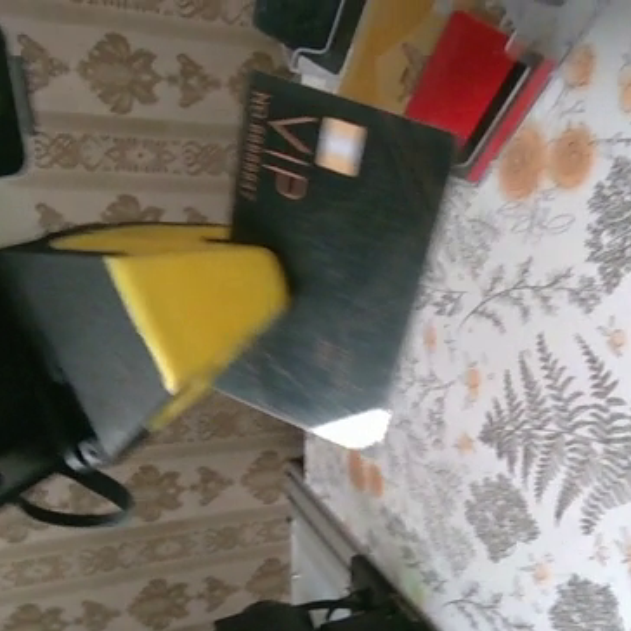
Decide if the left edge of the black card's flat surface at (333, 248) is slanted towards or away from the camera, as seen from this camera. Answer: Away from the camera
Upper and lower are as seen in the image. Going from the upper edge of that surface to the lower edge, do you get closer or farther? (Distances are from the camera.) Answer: Farther
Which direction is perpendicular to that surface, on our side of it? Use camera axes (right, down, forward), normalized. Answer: x=-0.48, y=0.25, z=-0.84
